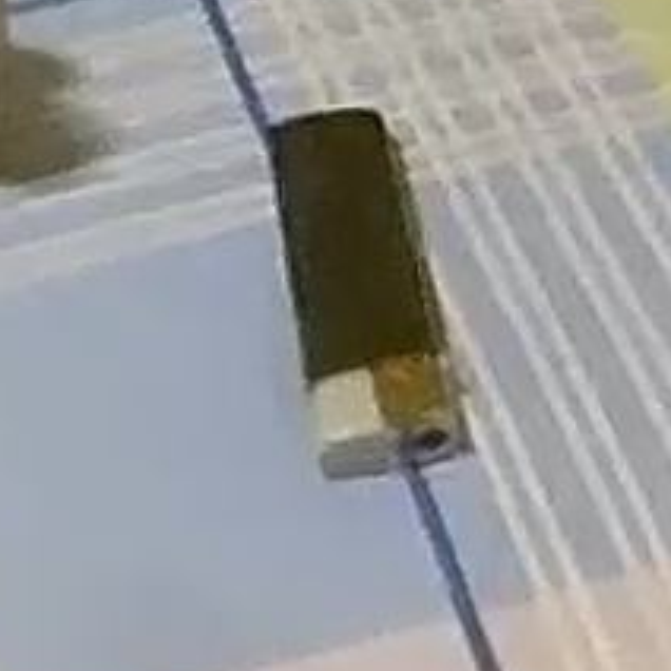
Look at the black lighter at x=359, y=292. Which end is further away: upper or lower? Upper
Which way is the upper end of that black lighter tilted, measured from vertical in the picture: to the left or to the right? Left
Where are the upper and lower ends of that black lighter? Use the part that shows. x=327, y=108 and x=388, y=476
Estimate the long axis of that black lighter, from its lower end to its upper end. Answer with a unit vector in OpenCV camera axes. [-0.10, -0.69, 0.72]
